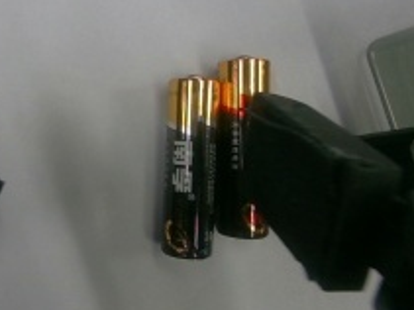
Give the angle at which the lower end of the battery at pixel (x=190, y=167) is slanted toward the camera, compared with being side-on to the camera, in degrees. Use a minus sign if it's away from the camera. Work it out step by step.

Ends: lower (x=185, y=258); upper (x=195, y=77)
Axis, upper to lower (right, down, forward): x=-0.06, y=1.00, z=0.06
Result: -5

